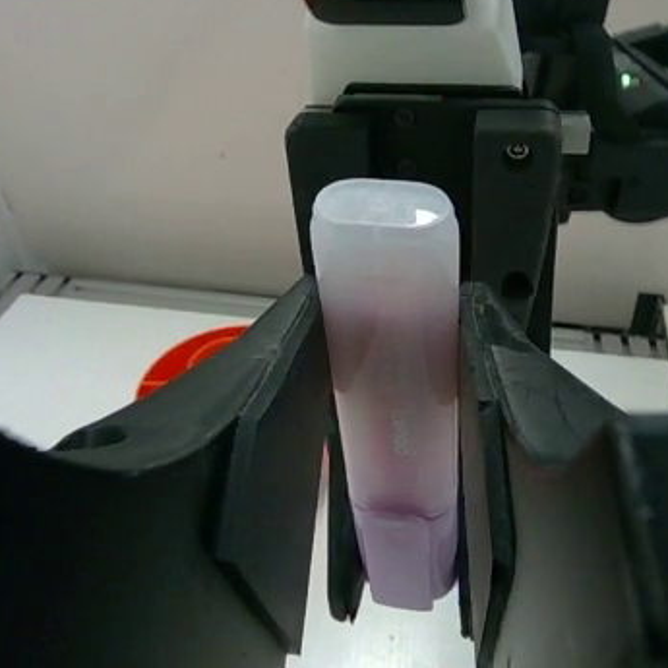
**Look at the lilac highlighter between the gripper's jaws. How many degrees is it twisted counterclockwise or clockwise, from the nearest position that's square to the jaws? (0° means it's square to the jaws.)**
counterclockwise by 2°

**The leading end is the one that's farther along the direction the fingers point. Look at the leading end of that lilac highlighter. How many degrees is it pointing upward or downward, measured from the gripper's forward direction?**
upward by 67°

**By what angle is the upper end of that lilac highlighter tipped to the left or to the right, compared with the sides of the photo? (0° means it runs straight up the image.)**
to the left by 4°

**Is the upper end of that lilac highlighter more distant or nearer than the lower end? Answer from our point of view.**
nearer

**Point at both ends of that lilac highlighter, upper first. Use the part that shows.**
381,178 and 412,610

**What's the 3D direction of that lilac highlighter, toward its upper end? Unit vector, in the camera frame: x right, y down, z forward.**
(-0.10, -0.80, -0.59)

